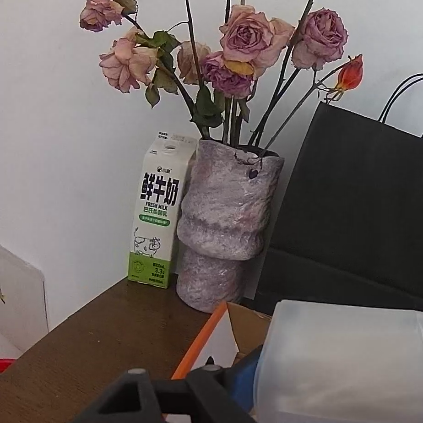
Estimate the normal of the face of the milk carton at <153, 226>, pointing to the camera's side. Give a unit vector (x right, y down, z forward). (-0.14, 0.21, -0.97)
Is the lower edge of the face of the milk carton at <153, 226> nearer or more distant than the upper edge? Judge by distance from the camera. More distant.
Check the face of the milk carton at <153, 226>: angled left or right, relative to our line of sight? Left.
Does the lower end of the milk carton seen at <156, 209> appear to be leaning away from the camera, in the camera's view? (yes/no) Yes.
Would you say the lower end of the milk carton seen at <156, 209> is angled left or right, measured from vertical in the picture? Left.
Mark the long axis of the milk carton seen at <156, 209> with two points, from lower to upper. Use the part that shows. <145, 286> and <174, 133>
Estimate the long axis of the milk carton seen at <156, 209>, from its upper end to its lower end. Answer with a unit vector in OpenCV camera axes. (-0.22, 0.95, 0.22)
